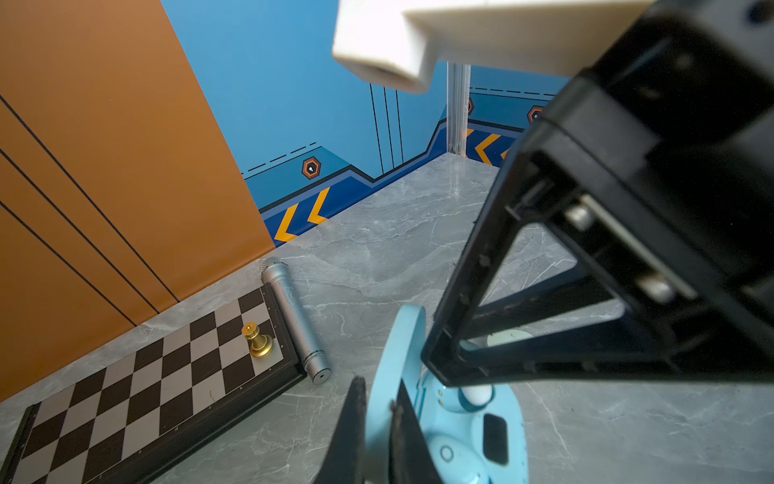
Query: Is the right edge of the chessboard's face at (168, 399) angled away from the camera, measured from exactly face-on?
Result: No.
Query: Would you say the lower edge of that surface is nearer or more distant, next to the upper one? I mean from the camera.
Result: Nearer.
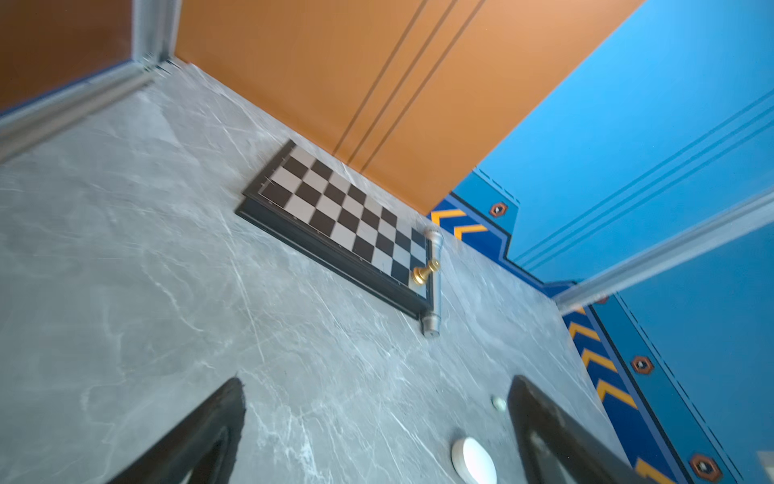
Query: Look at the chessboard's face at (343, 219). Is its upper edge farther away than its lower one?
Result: Yes.
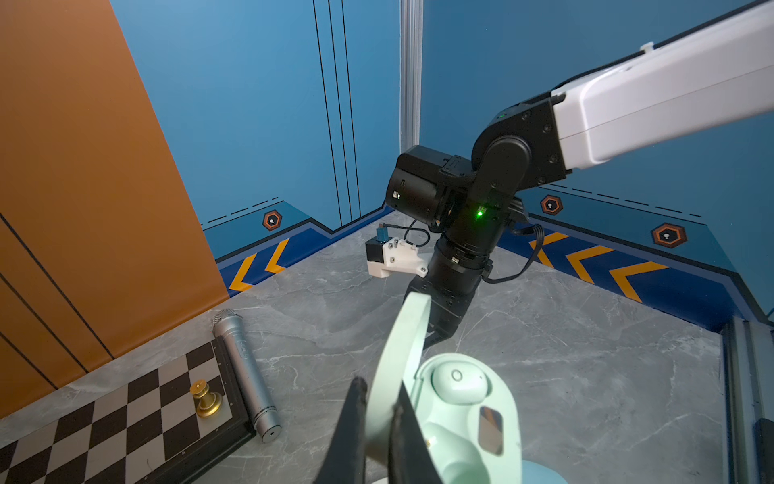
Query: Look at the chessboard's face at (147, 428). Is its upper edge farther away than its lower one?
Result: Yes.
